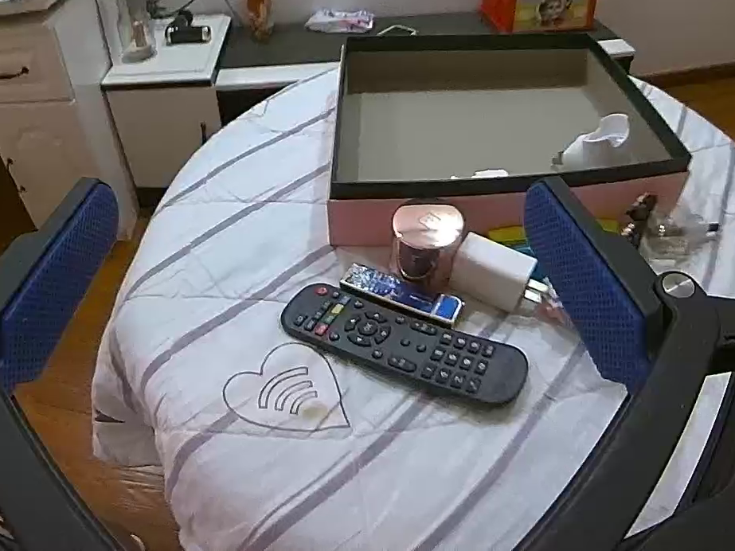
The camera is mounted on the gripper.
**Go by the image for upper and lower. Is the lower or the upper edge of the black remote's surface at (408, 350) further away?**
the upper edge

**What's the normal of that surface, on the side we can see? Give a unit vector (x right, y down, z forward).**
x=-0.02, y=-0.64, z=-0.77

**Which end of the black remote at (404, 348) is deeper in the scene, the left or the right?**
the left end

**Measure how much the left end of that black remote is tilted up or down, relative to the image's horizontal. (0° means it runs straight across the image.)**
21 degrees up

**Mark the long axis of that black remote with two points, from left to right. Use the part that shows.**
(289, 298) and (522, 387)

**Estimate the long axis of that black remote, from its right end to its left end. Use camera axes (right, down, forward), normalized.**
x=-0.87, y=-0.36, z=0.33

